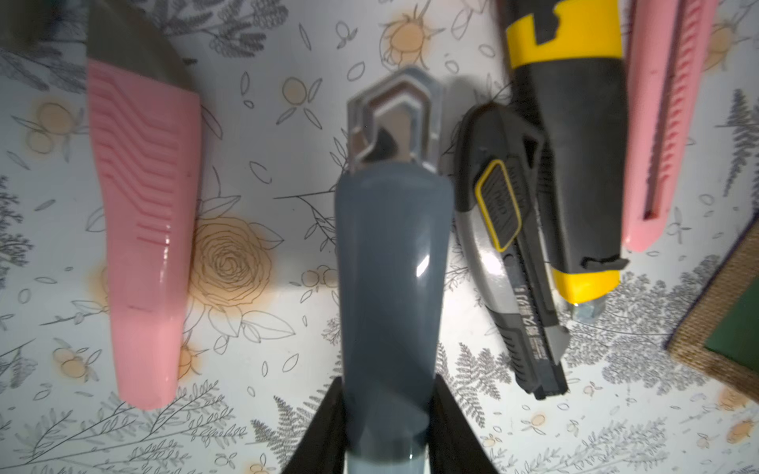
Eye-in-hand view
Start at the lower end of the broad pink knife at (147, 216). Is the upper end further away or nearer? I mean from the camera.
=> nearer
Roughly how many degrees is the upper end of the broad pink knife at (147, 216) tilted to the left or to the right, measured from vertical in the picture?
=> left by 1 deg
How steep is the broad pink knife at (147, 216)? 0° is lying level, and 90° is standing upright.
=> 1 deg
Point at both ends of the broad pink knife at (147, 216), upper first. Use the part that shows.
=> (143, 7) and (150, 411)
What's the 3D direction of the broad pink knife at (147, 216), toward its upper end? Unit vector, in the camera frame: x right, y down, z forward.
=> (0.22, -0.93, -0.28)
